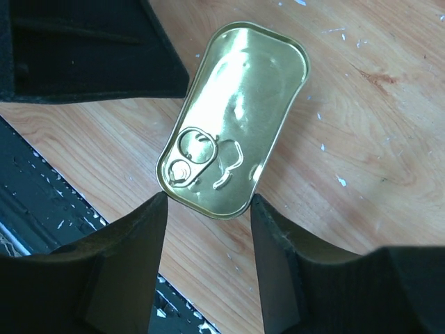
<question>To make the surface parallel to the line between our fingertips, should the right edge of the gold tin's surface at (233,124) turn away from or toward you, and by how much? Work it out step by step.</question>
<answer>Normal (right, down, forward): [-0.11, -0.01, -0.99]
Line between the fingertips: [1.00, 0.00, 0.01]
Result: Turn it away from me by 7°</answer>
